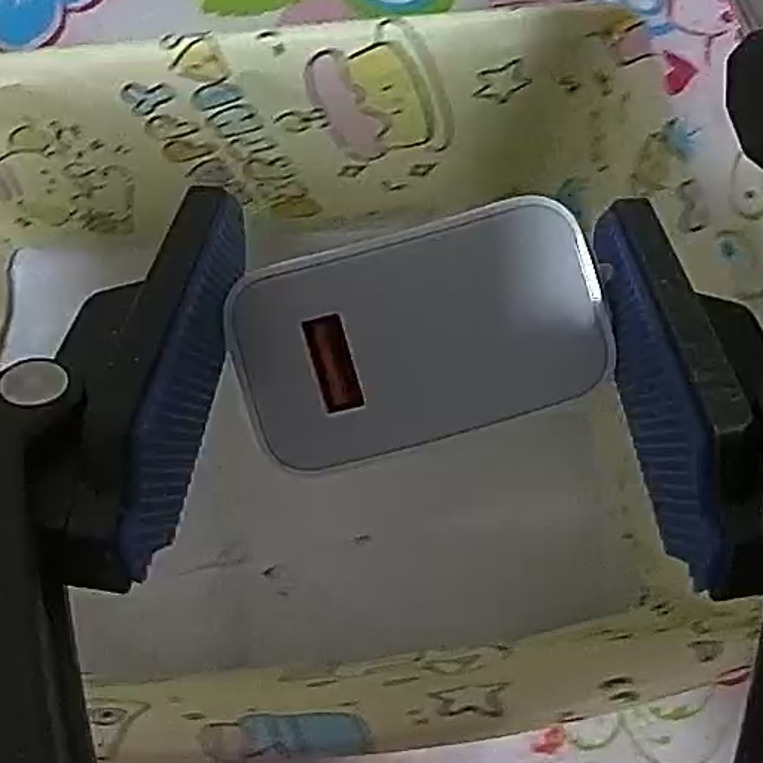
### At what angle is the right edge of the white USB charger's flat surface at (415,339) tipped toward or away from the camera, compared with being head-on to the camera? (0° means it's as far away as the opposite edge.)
Toward the camera by 3 degrees.

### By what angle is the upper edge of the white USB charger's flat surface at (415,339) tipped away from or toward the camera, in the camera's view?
Toward the camera by 7 degrees.

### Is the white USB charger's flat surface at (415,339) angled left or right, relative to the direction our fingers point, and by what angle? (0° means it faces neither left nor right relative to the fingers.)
Left by 4 degrees.

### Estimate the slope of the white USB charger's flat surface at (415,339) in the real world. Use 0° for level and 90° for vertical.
26 degrees.

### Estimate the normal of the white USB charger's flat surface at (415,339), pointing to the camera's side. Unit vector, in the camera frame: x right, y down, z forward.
[-0.08, 0.17, -0.98]

